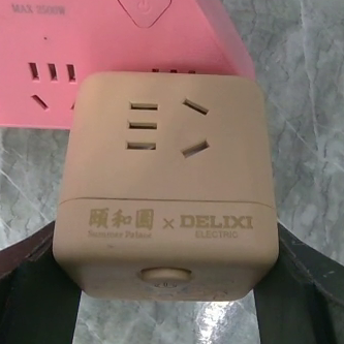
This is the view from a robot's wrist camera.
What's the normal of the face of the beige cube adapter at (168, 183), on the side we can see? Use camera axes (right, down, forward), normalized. [-0.01, -0.33, -0.94]
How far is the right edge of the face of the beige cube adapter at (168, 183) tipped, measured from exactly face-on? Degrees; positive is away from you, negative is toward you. -1
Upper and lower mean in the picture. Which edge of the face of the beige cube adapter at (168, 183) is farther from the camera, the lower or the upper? The upper edge.
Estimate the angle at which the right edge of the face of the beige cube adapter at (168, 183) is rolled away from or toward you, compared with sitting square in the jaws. Away from me by 2 degrees.
